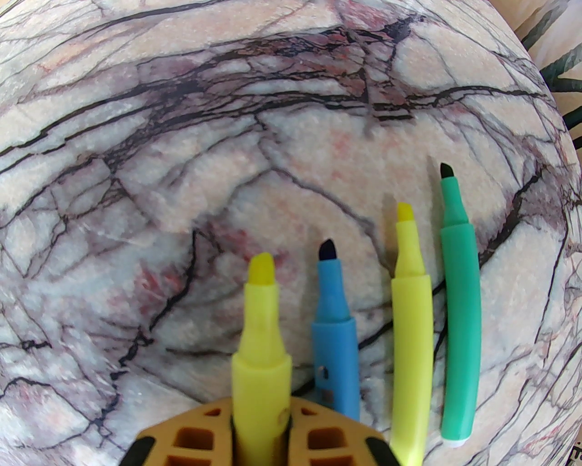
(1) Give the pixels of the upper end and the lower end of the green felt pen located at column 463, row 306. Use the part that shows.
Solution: column 443, row 163 and column 452, row 447
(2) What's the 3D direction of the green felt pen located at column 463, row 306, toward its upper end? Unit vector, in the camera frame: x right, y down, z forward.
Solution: x=-0.08, y=-0.98, z=0.18
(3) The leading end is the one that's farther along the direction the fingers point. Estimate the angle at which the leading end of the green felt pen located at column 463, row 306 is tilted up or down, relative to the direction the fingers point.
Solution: Up by 53°.
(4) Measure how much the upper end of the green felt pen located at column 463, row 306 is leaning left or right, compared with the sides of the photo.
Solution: Left by 2°.
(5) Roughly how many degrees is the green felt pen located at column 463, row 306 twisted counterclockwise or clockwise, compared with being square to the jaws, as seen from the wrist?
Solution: Counterclockwise by 4°.
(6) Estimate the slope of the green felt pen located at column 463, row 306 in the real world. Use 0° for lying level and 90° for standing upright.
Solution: 2°.
